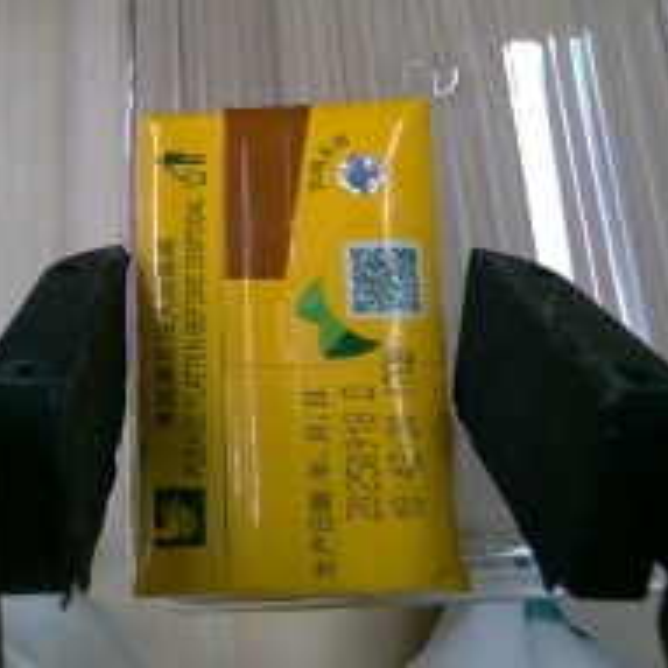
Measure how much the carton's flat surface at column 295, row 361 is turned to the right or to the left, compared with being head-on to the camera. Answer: 0 deg
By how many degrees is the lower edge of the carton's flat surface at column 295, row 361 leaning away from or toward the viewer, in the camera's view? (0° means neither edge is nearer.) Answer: Toward by 8 deg
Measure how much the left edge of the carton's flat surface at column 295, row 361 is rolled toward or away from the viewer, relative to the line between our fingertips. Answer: Away by 6 deg
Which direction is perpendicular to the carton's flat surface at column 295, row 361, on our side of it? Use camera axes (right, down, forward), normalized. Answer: (0.05, -0.18, -0.98)
